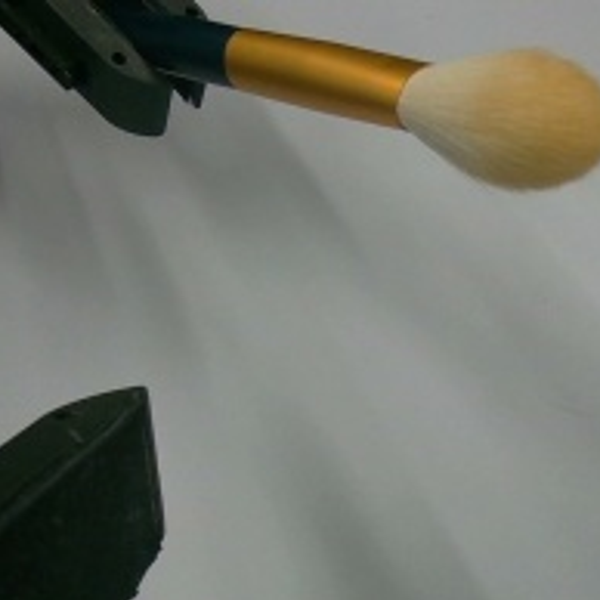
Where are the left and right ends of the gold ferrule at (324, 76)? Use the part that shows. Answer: (226, 56) and (417, 96)
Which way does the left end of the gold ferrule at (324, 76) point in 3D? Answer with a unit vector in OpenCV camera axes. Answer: x=-0.75, y=-0.30, z=0.59
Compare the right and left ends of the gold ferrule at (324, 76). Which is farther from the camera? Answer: the left end
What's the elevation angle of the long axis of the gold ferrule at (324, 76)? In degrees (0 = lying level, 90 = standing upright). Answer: 8 degrees
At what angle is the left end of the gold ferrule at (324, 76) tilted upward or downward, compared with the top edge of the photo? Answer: 12 degrees upward
